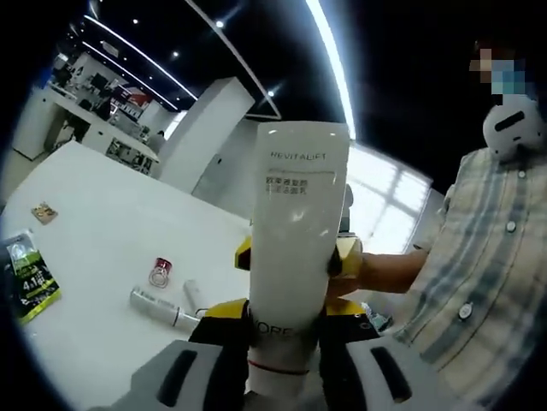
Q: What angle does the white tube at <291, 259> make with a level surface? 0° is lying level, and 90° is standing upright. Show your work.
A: Ends: upper <304, 119>; lower <272, 396>
Axis, lower to upper (right, down, forward): [0.10, -0.99, 0.05]
Up: [0.52, -0.85, 0.01]
Result: 64 degrees
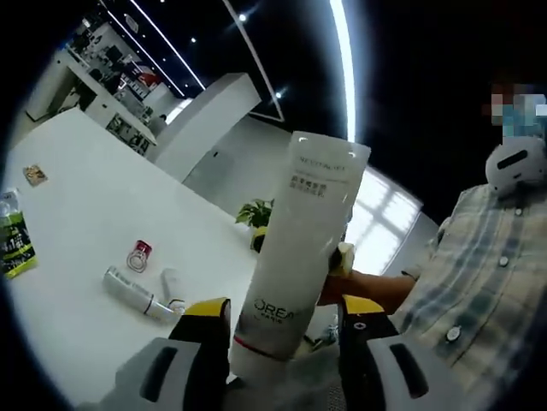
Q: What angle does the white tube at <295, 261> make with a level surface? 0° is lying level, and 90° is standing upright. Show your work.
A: Ends: lower <247, 380>; upper <334, 135>
Axis, upper to lower (right, down, forward): [-0.34, 0.91, -0.22]
Up: [0.65, -0.76, 0.06]
Result: 68 degrees
